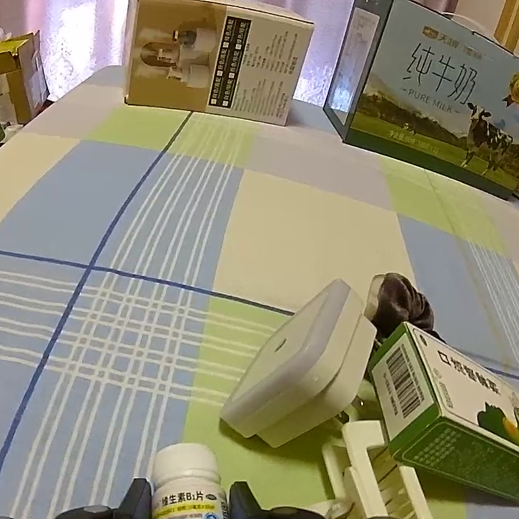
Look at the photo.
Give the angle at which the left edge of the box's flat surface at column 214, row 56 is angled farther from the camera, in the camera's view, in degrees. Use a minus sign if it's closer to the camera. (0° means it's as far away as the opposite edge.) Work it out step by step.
Normal (right, down, forward): (0.16, 0.62, -0.77)
Result: -6
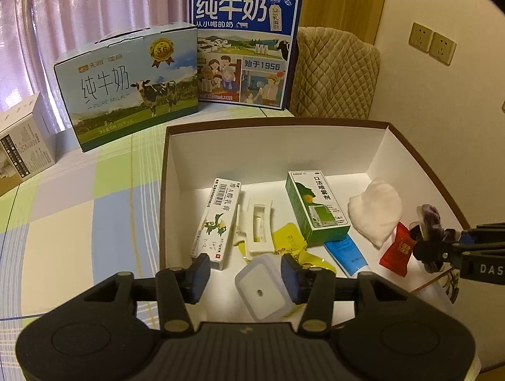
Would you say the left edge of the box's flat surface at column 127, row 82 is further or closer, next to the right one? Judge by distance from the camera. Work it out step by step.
Normal (right, down, forward): (0.54, 0.66, -0.52)
Result: closer
